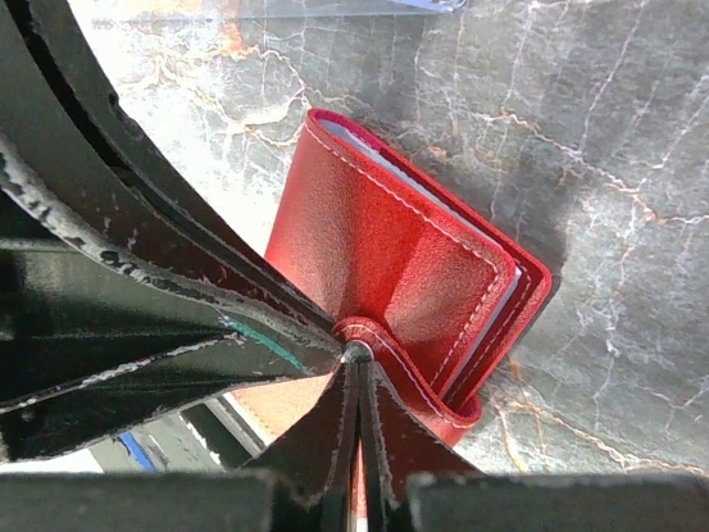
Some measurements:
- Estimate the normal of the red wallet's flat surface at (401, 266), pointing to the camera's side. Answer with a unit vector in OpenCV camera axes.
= [-0.66, 0.17, -0.73]
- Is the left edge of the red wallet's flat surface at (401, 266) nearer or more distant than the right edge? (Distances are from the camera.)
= More distant.
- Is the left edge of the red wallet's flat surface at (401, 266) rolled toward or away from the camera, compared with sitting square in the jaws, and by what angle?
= Away by 40°.
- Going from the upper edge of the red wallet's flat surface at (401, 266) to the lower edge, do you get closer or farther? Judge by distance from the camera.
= Farther.
